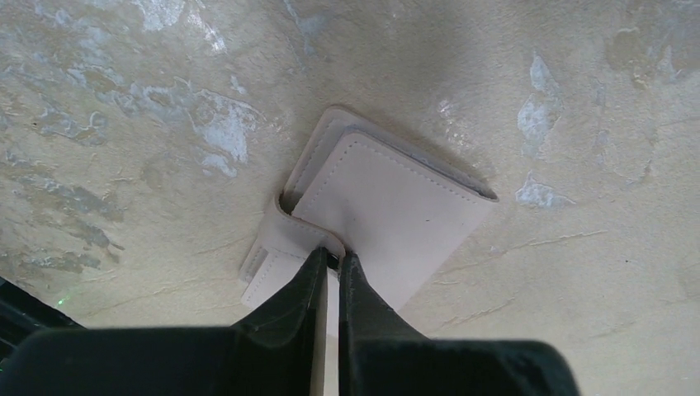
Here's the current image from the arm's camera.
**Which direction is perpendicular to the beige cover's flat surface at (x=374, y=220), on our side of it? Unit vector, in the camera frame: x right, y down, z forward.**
(0.02, 0.61, -0.80)

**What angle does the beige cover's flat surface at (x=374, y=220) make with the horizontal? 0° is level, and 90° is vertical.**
5°

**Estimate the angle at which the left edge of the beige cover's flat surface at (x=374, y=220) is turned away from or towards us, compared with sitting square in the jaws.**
1° towards

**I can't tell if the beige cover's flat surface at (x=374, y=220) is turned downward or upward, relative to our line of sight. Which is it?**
down

